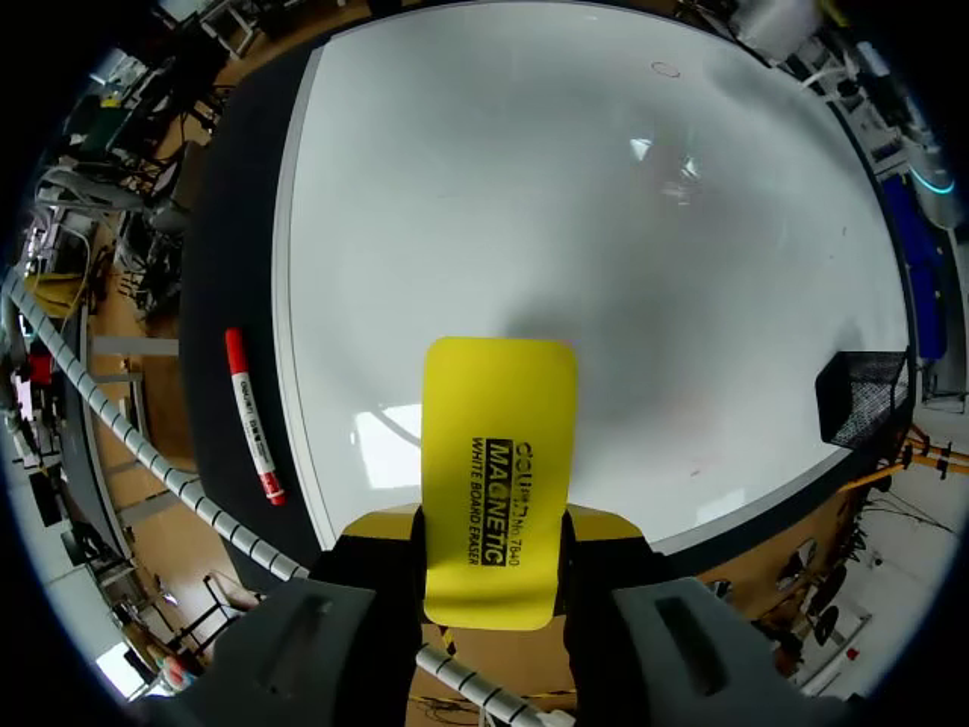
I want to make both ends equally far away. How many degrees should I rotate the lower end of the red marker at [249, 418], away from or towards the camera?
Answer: Turn it 5 deg away from the camera
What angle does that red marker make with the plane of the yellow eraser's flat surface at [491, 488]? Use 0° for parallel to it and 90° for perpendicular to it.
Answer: 3 deg
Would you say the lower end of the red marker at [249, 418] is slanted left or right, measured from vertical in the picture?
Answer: Right
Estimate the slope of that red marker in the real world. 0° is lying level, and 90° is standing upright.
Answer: 2 deg
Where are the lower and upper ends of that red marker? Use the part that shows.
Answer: [278, 504] and [232, 328]
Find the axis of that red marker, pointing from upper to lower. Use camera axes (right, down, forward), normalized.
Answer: (0.30, 0.95, -0.04)
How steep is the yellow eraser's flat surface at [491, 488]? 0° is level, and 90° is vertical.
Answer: 6 deg
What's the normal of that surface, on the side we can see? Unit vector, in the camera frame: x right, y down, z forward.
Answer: (-0.04, -0.08, -1.00)
